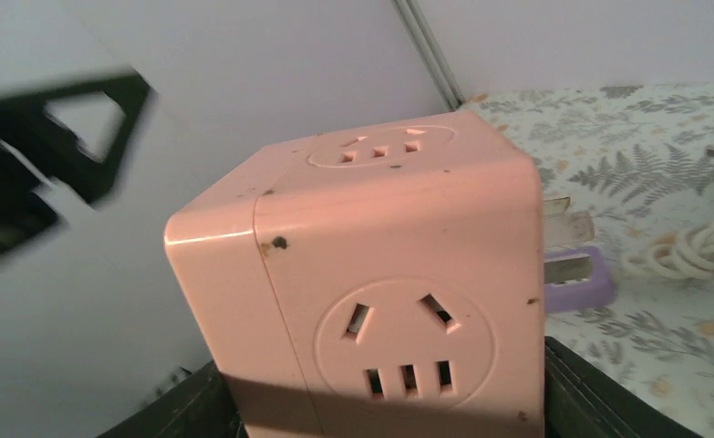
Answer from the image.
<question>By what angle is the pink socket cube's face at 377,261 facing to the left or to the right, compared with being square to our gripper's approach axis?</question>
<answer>1 degree right</answer>
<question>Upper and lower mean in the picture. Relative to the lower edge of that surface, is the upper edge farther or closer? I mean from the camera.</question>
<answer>Closer</answer>
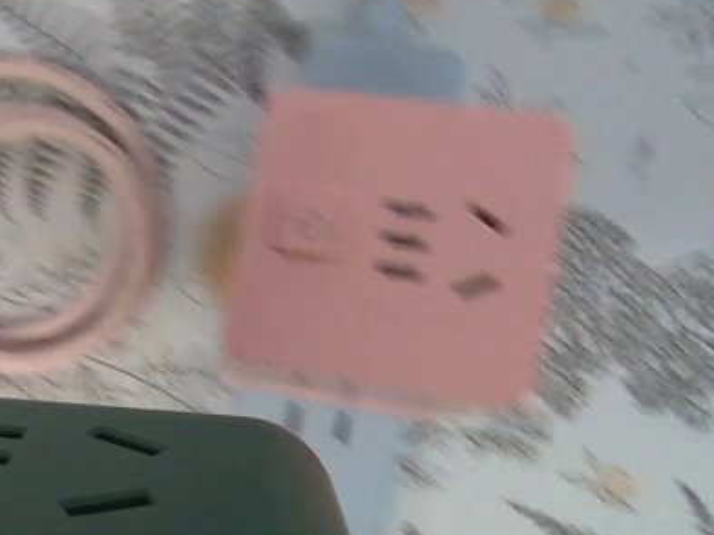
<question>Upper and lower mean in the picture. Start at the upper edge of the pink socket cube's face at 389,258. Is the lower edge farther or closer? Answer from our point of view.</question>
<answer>Closer</answer>
